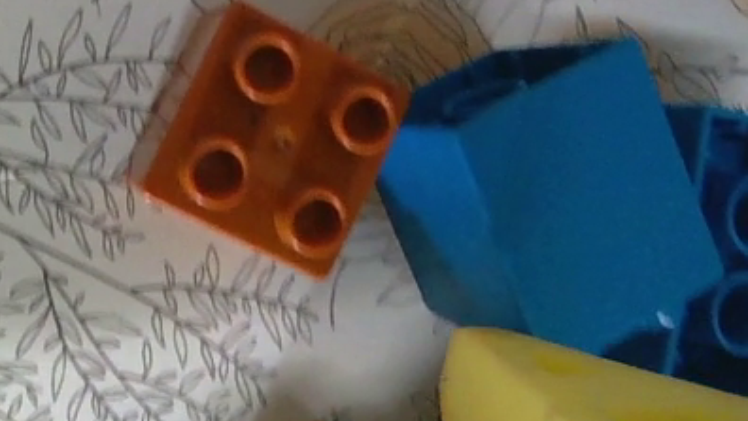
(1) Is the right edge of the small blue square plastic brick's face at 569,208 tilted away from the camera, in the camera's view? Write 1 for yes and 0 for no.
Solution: 1
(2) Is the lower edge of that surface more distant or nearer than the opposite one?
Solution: more distant
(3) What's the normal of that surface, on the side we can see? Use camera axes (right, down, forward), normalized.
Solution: [0.42, 0.15, -0.89]
